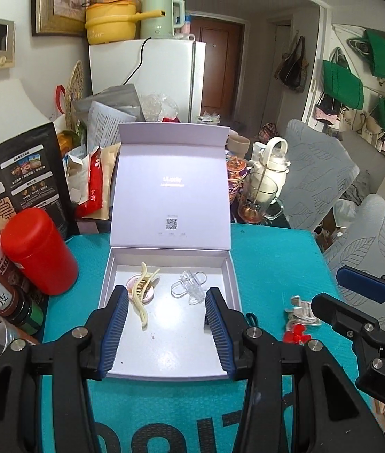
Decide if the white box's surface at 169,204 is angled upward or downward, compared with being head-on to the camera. upward
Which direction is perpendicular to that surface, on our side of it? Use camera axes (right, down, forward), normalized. (0.13, -0.22, -0.97)
